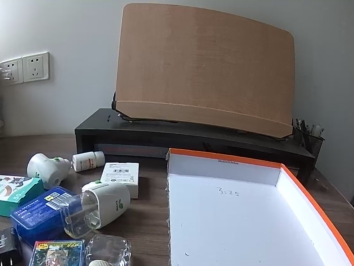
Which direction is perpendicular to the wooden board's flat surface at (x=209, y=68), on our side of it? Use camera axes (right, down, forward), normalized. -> (0.07, 0.03, -1.00)
